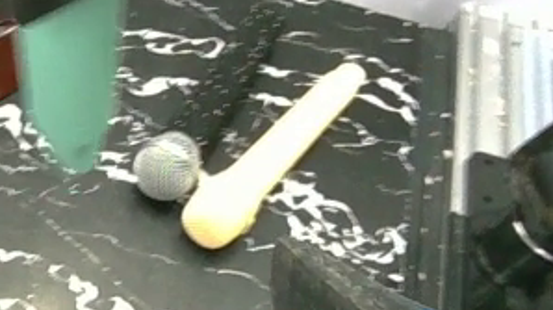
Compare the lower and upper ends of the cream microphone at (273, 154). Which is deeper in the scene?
upper
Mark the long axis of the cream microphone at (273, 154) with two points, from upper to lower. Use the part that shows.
(359, 66) and (192, 238)
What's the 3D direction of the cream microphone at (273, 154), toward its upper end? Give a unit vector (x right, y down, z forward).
x=0.50, y=-0.53, z=0.69
